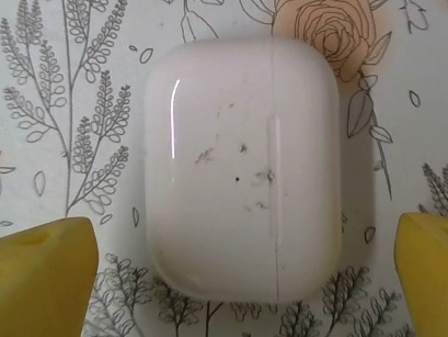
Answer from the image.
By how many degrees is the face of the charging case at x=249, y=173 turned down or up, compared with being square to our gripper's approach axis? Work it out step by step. Normal (right, down, forward): x=-0.09, y=0.19, z=-0.98
Fingers: x=0.03, y=-0.61, z=0.79
Result: up by 27 degrees
